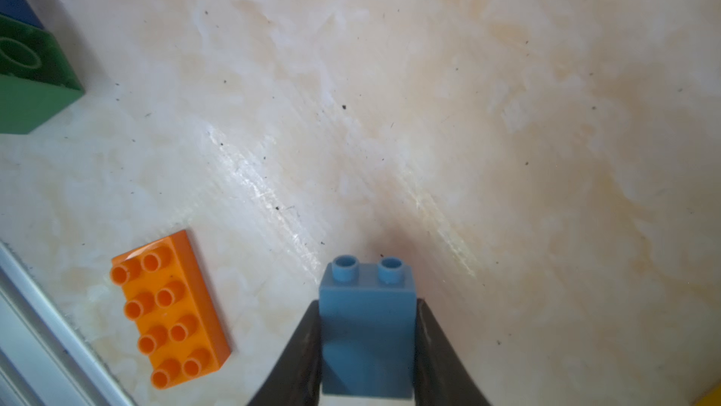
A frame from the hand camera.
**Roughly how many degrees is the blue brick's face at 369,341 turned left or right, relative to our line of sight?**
right by 2 degrees

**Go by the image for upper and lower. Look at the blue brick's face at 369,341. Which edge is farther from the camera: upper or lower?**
the lower edge

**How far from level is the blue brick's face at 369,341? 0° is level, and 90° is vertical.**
3 degrees

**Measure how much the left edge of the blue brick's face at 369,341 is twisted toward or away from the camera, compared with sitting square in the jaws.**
toward the camera by 1 degree

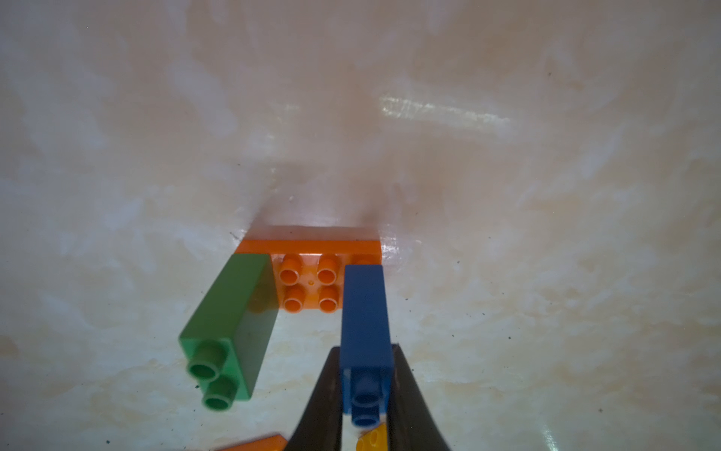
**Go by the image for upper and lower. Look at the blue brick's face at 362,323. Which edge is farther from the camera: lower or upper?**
the upper edge

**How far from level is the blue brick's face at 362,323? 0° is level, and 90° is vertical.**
84 degrees

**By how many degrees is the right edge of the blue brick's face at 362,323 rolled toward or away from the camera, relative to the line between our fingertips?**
0 degrees

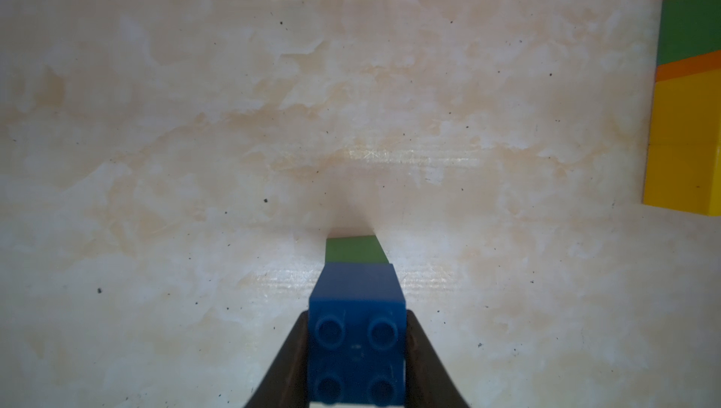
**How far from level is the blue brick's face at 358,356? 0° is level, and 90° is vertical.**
13 degrees

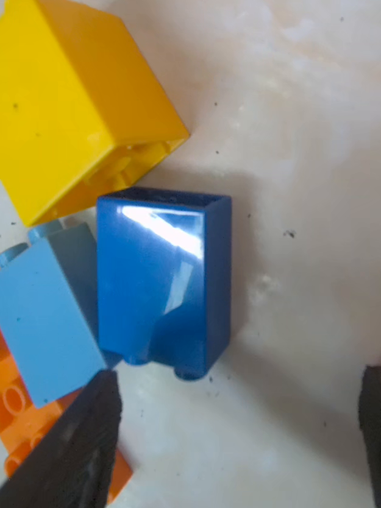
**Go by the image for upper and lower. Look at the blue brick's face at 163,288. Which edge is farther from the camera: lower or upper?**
the lower edge

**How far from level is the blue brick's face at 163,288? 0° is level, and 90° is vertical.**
1 degree

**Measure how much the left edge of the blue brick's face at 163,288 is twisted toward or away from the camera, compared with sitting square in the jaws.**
away from the camera by 20 degrees

